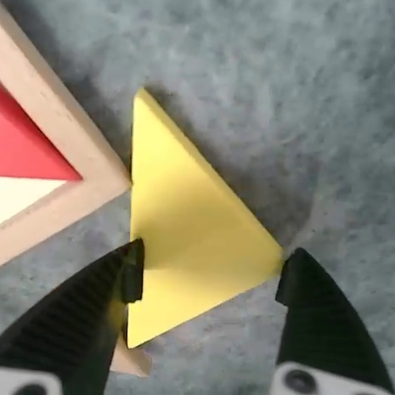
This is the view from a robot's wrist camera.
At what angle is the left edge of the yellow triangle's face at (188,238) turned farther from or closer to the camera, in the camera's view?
Farther from the camera by 6 degrees.
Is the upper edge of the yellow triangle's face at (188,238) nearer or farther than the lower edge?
Nearer.
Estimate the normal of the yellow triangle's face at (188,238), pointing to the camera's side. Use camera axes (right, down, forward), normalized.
[-0.06, 0.49, -0.87]
